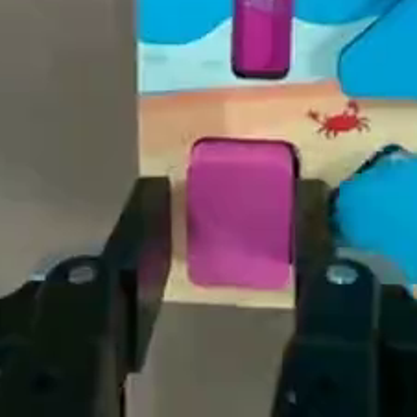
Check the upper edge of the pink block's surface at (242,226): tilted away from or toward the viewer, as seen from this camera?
Toward.
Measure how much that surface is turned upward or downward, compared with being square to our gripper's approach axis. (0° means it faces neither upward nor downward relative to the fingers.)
2 degrees down.
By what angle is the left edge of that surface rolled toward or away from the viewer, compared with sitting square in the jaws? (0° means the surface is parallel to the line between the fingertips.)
1 degree away.
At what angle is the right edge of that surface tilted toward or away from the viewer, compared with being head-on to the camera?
4 degrees toward.
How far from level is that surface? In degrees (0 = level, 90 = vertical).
6 degrees.
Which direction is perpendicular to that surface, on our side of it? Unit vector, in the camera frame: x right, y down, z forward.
x=-0.11, y=0.45, z=-0.89
